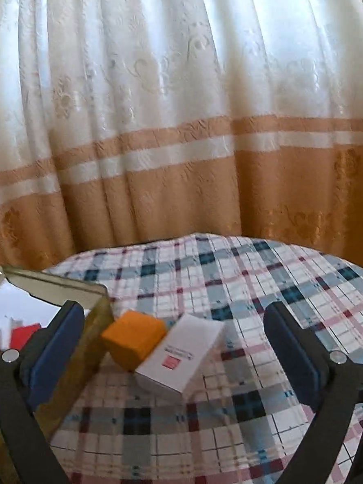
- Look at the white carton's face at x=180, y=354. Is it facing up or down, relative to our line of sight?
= Up.
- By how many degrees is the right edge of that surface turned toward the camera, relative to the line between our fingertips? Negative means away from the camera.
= 8
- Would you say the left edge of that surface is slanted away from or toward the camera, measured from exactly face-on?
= Away from the camera.
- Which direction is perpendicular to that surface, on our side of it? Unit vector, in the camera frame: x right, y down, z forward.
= (-0.13, -0.89, -0.43)
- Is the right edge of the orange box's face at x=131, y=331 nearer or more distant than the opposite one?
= Nearer.
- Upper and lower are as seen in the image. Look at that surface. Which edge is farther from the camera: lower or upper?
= The upper edge.
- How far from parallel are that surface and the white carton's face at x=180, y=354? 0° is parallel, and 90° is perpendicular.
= 3°.
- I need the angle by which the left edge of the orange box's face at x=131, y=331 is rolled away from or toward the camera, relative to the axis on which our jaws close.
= Away from the camera by 7°.
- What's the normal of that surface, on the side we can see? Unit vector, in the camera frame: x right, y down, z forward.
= (-0.10, -0.88, -0.47)
